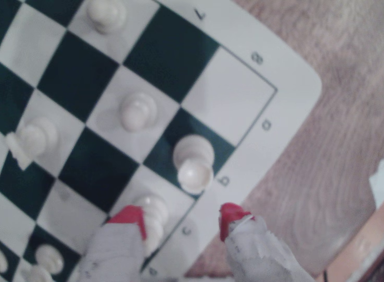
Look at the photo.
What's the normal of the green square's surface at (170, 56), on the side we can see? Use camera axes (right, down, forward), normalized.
x=0.03, y=0.29, z=-0.96
